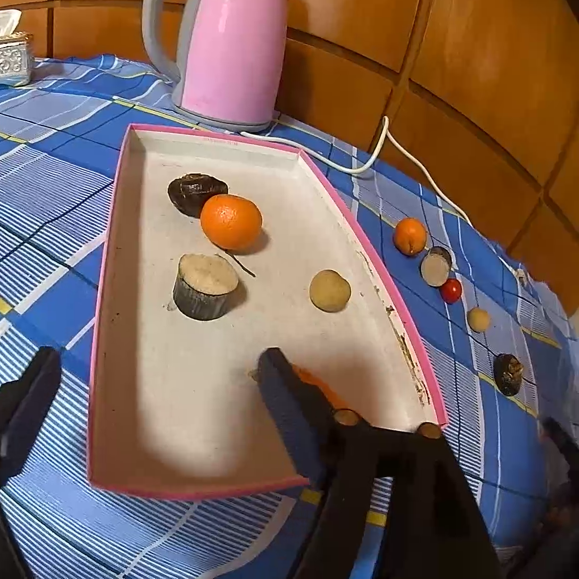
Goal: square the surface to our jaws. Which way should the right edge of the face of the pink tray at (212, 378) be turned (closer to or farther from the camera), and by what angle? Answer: Turn it 5° closer to the camera.
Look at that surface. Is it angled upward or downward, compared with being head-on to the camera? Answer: Upward.
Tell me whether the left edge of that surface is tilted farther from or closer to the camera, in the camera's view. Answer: Closer to the camera.
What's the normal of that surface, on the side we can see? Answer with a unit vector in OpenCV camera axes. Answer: x=0.39, y=-0.63, z=-0.67
